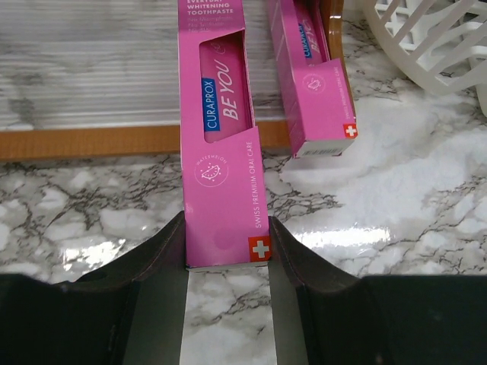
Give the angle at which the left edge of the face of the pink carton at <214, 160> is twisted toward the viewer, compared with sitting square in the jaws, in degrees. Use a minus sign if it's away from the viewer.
1
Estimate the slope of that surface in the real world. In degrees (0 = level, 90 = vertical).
7 degrees
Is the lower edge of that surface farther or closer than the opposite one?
closer
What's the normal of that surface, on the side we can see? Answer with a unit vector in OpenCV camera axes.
(0.01, -0.32, -0.95)
